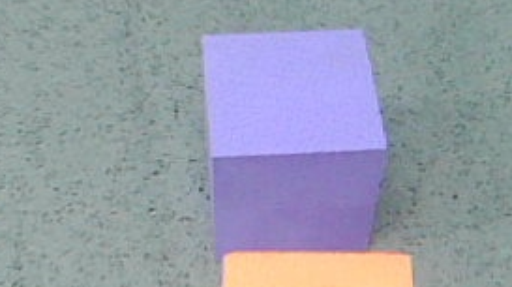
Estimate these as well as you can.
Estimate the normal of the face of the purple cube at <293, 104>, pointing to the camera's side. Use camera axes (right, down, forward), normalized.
[0.02, -0.70, -0.71]
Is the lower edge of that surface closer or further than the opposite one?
Closer.
